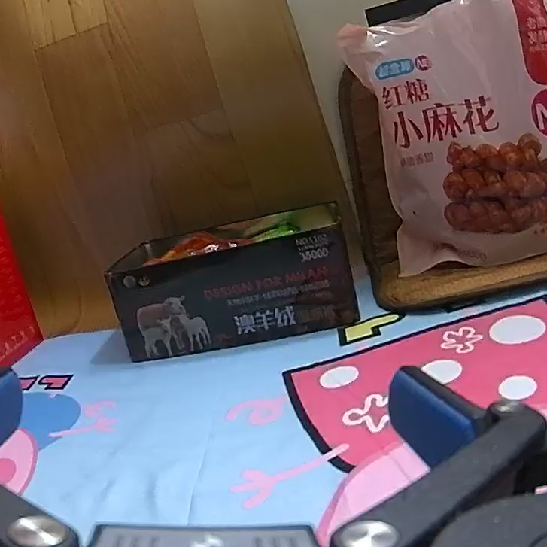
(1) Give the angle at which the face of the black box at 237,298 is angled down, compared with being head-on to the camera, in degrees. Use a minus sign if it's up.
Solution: 19
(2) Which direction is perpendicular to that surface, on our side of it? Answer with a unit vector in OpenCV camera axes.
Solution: x=-0.07, y=0.28, z=-0.96
